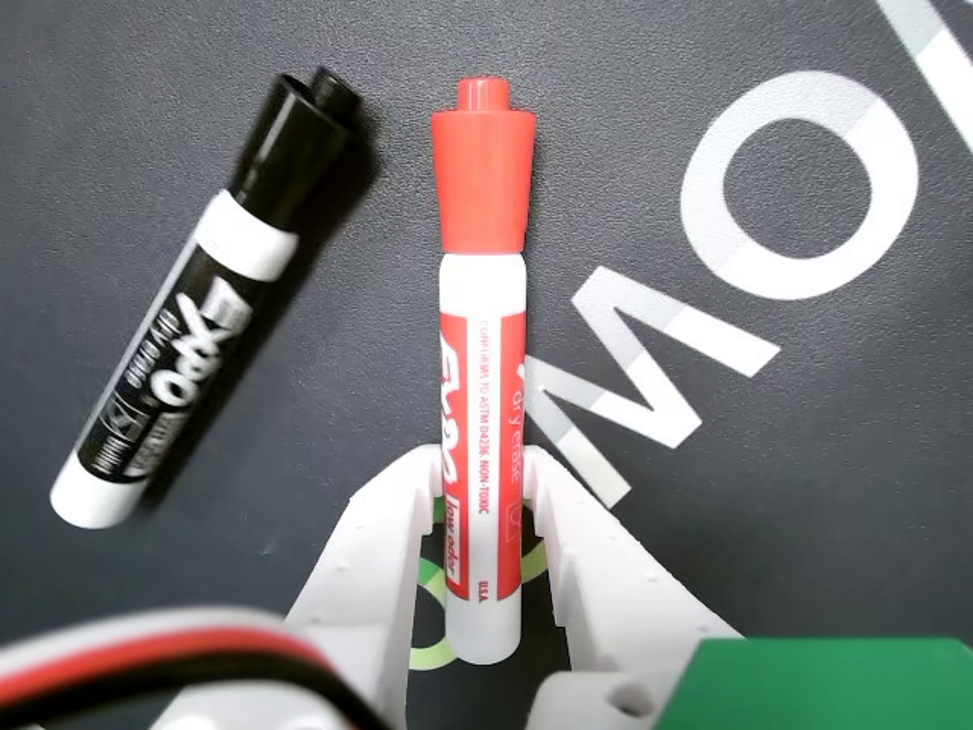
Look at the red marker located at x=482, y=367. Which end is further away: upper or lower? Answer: the lower end
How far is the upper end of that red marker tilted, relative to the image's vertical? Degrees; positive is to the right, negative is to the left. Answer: -1
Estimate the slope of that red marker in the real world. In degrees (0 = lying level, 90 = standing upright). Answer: 0 degrees
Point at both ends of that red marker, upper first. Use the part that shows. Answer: x=478, y=78 and x=486, y=662
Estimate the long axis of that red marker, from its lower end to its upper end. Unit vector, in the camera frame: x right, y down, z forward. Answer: (-0.01, -0.96, -0.29)
